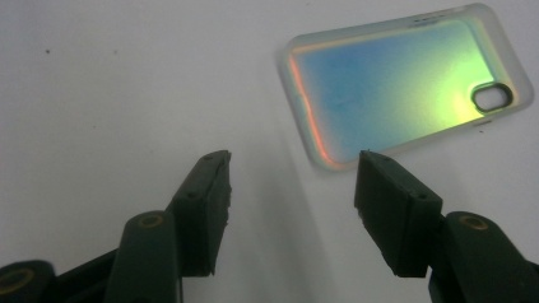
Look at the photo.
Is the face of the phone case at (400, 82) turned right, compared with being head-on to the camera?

Yes

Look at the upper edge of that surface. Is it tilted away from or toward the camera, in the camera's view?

Away

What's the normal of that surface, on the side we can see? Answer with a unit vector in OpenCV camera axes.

[0.20, -0.17, -0.97]

